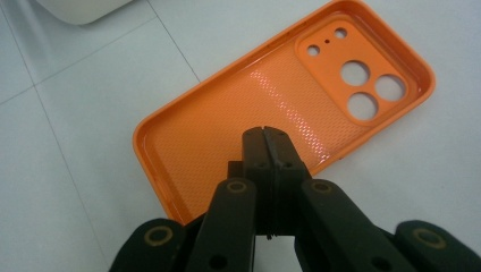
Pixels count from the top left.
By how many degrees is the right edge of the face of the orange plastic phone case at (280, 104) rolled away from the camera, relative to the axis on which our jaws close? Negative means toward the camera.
-4
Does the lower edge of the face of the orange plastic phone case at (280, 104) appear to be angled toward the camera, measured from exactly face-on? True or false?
True
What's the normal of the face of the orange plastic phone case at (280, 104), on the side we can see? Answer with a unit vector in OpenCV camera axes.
[-0.06, -0.23, -0.97]
